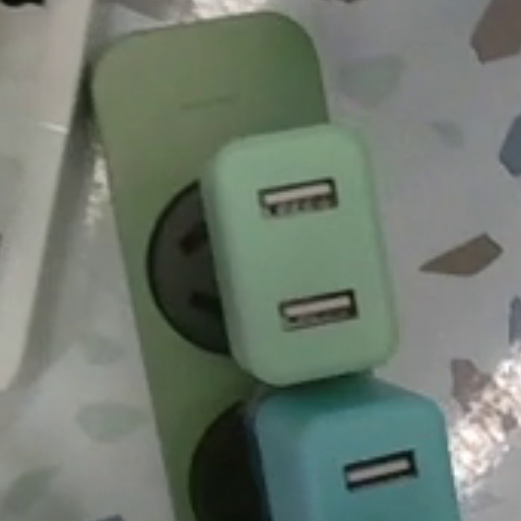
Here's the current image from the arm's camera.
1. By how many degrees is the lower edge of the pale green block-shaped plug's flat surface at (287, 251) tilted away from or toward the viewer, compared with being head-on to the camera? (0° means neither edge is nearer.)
away by 1 deg
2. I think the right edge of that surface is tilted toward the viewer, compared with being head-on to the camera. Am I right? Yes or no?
no
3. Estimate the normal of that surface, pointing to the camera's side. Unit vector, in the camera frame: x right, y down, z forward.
(0.16, 0.03, -0.99)
